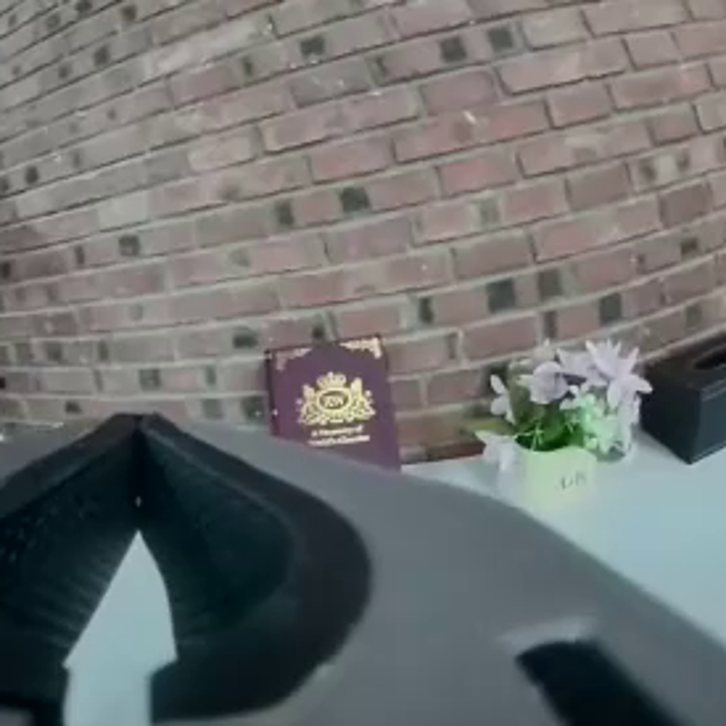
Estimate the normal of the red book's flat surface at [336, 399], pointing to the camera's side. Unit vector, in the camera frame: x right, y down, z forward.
[0.10, -0.10, -0.99]
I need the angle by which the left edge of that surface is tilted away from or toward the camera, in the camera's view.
Toward the camera by 2 deg
